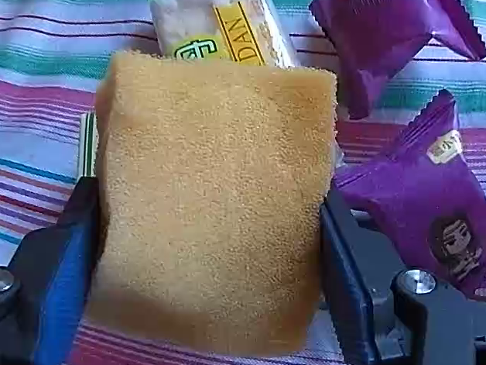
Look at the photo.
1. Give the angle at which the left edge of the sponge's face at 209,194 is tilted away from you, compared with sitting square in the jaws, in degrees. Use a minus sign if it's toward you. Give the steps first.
Normal (right, down, forward): x=0.27, y=-0.15, z=-0.95
Line between the fingertips: x=1.00, y=-0.01, z=0.08
Result: -11
